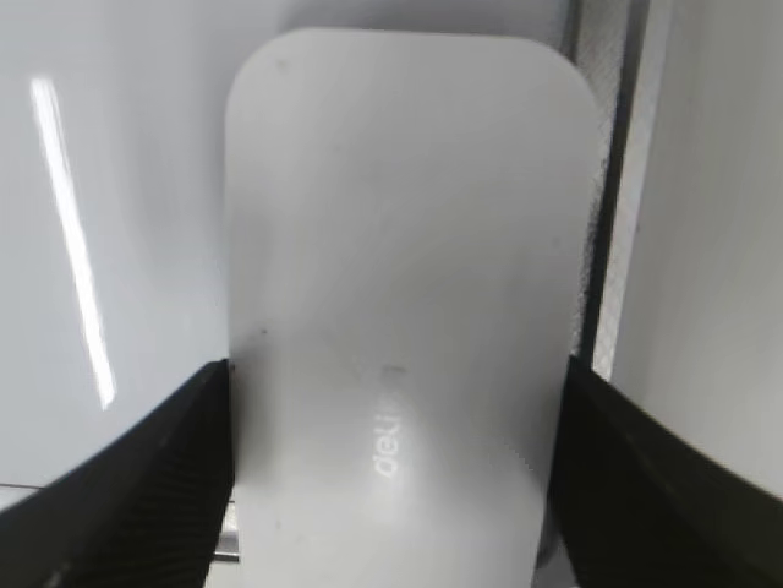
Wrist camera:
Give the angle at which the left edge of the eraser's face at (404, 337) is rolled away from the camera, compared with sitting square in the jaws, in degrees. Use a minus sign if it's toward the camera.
3
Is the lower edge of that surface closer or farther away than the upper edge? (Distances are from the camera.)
farther away
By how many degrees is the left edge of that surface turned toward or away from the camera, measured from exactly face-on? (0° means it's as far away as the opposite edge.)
1° away
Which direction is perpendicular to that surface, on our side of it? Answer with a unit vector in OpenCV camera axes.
(-0.04, 0.28, -0.96)
